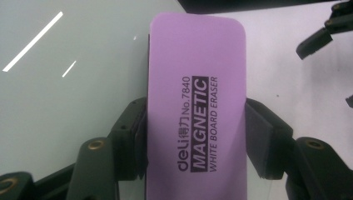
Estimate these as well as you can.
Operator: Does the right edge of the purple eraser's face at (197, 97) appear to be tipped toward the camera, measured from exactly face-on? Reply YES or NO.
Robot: NO
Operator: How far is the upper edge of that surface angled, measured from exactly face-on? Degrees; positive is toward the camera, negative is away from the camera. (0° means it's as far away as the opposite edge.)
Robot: -8
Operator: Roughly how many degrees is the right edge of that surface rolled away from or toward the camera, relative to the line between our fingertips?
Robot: 7 degrees away
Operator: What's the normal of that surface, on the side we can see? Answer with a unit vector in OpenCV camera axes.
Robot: x=0.12, y=-0.11, z=-0.99
